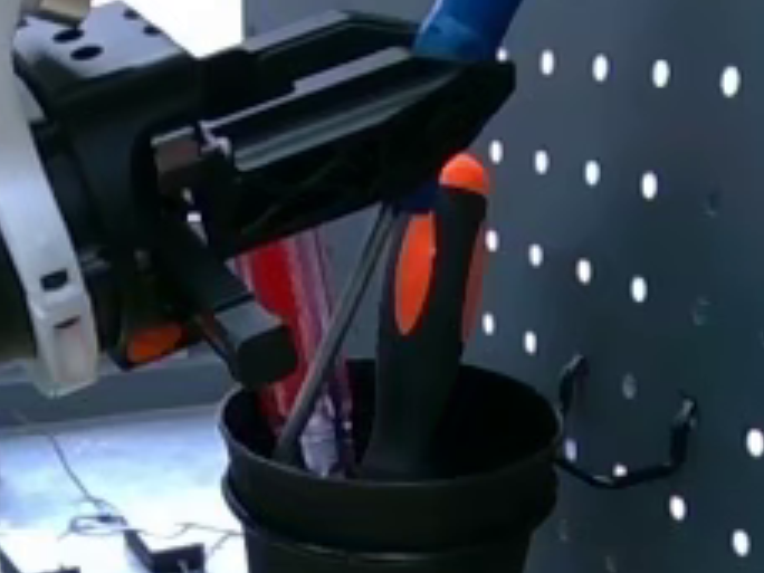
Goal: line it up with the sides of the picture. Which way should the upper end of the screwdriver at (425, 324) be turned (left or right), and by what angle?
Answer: Turn it 12 degrees left
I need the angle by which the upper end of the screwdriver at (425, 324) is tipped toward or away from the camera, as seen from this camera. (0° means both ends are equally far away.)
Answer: 6 degrees toward
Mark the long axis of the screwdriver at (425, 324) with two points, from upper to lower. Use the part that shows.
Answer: (461, 154) and (392, 483)
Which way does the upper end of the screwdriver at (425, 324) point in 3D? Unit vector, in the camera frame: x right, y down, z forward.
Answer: x=0.19, y=-0.98, z=-0.08
